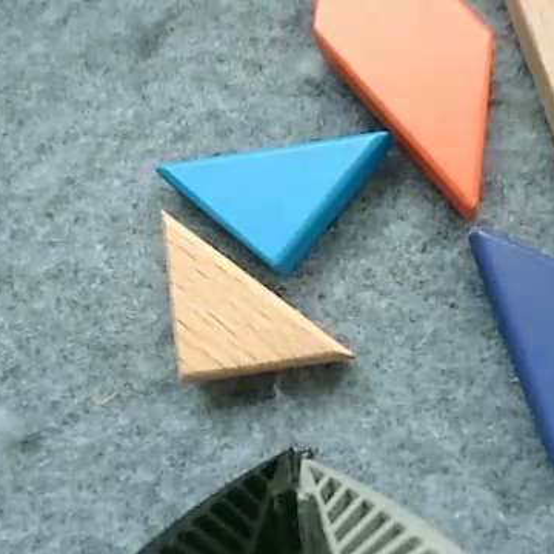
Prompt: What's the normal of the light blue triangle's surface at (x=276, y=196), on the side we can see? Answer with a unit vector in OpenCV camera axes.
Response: x=-0.25, y=-0.22, z=-0.94

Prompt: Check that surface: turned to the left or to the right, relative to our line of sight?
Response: to the left

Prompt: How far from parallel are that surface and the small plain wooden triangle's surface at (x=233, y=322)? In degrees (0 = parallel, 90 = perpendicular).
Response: 1 deg

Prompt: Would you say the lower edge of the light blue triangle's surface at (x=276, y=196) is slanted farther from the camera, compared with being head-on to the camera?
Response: nope

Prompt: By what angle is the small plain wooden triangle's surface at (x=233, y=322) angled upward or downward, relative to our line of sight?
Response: upward by 9 deg

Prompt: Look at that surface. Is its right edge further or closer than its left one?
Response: closer

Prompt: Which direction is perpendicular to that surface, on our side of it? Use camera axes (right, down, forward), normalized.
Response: x=-0.22, y=-0.21, z=-0.95

